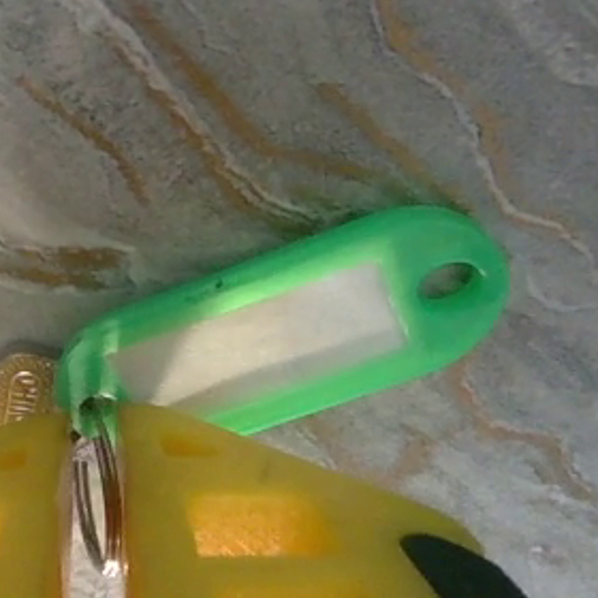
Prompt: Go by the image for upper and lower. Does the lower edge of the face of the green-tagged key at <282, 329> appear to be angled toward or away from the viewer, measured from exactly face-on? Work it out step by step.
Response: Normal (right, down, forward): x=0.13, y=0.60, z=-0.79
Result: Away

